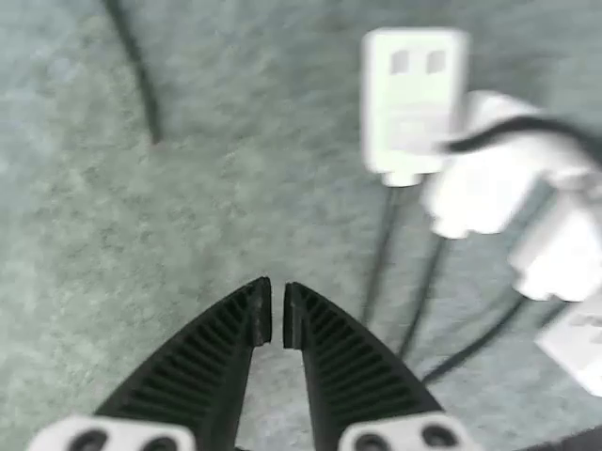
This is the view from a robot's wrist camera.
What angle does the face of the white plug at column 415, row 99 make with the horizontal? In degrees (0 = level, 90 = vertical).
4 deg
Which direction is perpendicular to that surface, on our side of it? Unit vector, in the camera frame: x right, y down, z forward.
(-0.03, 0.40, -0.92)
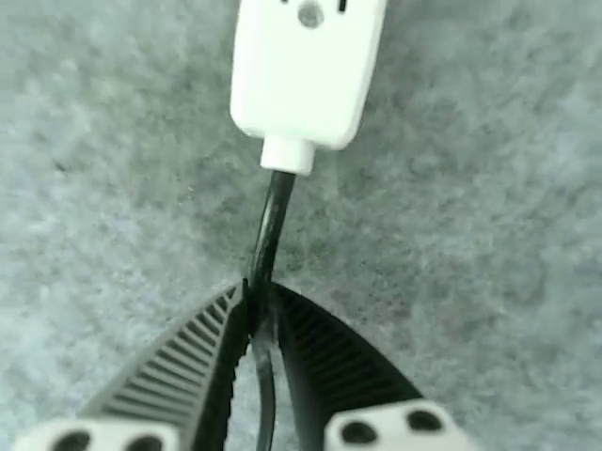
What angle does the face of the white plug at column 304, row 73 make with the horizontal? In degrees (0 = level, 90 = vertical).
3 deg
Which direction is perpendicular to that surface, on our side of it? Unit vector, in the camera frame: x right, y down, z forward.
(-0.04, 0.27, -0.96)
